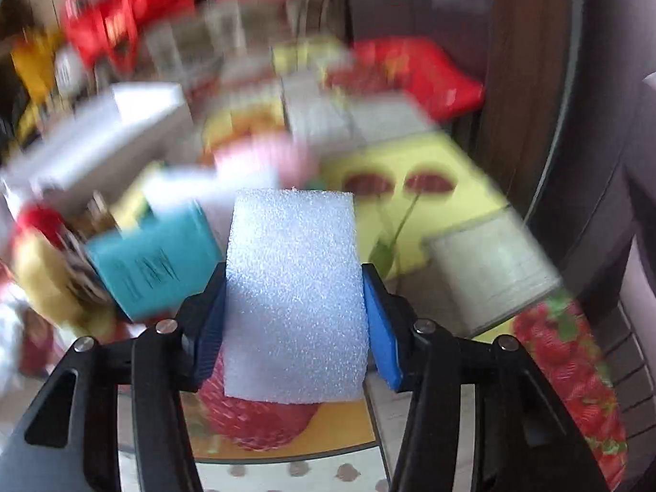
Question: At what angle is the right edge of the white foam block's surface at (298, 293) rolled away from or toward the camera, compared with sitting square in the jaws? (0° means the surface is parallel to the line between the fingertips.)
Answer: 4 degrees toward the camera.

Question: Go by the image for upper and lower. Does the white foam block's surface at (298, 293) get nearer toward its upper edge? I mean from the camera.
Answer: No.

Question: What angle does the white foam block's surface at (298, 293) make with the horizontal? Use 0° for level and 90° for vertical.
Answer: 13 degrees.

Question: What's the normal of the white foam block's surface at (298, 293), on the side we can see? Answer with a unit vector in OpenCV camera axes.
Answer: x=0.02, y=-0.45, z=-0.89

